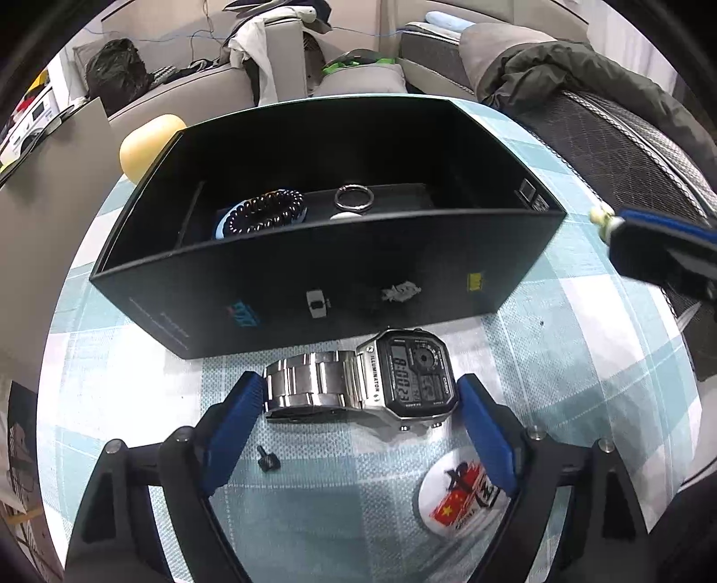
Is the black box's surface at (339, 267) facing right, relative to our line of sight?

Yes

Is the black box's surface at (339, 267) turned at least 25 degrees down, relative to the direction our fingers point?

Yes

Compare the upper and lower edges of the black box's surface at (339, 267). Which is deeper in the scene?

The lower edge

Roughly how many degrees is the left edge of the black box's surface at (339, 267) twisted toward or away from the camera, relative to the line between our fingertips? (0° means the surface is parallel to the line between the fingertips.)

10 degrees toward the camera

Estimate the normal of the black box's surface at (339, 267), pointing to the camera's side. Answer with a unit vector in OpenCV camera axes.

x=0.18, y=0.81, z=-0.55

